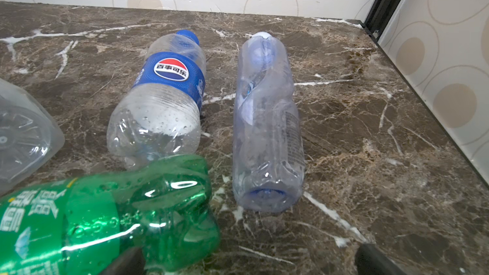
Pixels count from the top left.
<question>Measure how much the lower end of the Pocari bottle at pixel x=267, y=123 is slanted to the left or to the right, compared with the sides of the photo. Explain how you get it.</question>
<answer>Ends: lower x=271, y=212; upper x=264, y=32
Result: right by 2°</answer>
